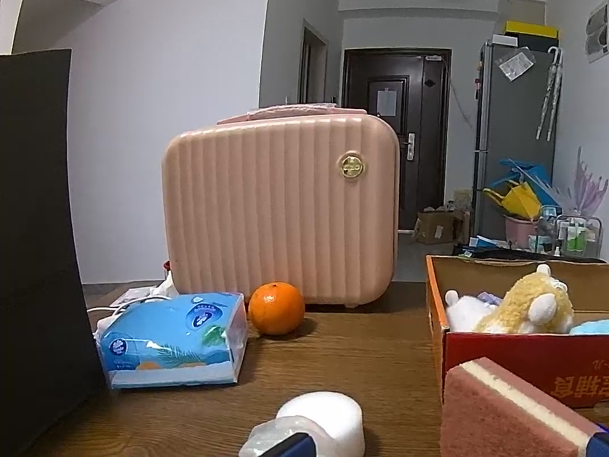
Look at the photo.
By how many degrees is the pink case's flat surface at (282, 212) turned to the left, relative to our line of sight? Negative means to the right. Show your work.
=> Normal (right, down, forward): (-0.25, 0.17, -0.95)
Result: 18
